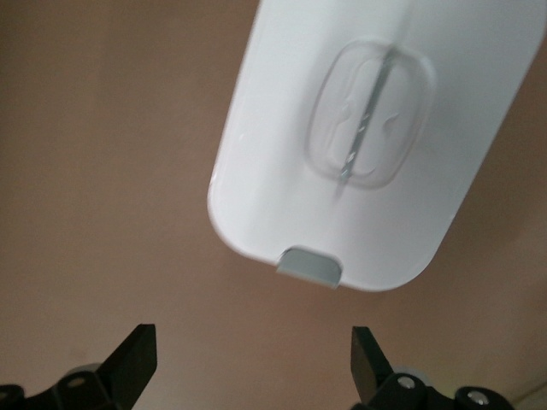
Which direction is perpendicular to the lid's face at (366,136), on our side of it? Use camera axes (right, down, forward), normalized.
x=-0.01, y=0.26, z=-0.97
